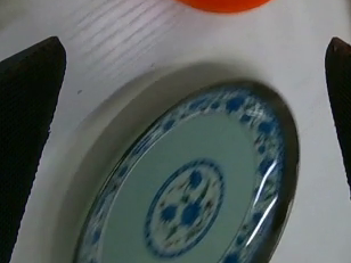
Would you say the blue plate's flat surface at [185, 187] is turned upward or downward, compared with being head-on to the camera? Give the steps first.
Normal (right, down, forward): x=0.61, y=0.40, z=-0.69
Result: down
